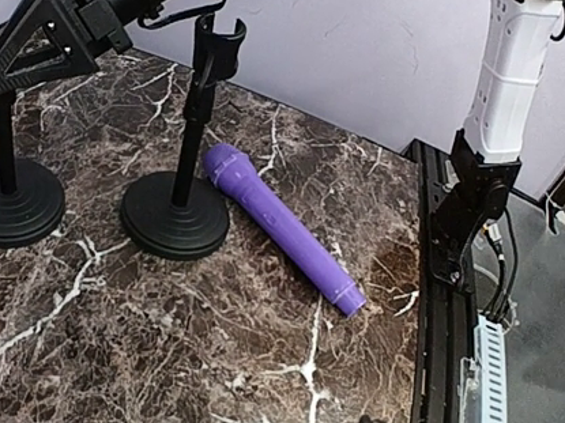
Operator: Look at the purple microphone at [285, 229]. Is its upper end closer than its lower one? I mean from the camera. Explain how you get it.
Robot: Ends: upper [210, 150]; lower [358, 309]
Axis, lower to upper (right, down, forward): (-0.66, -0.69, 0.28)
Result: Nope.
